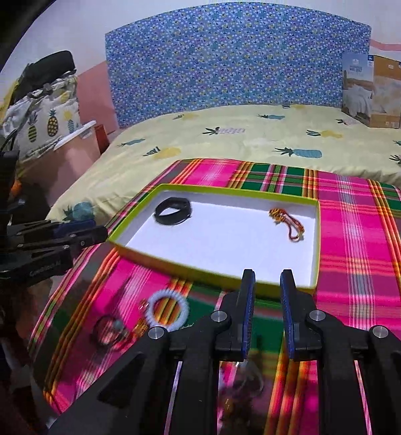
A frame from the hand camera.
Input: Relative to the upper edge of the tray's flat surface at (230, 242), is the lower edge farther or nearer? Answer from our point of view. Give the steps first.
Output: Normal (right, down, forward): [-0.20, -0.76, -0.62]
Result: nearer
